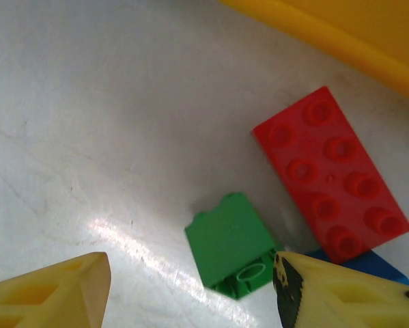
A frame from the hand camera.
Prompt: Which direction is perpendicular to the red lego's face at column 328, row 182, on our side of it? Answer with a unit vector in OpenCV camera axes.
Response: (-0.12, 0.09, -0.99)

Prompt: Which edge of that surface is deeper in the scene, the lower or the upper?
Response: lower

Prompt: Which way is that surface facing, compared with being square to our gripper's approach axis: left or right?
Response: left

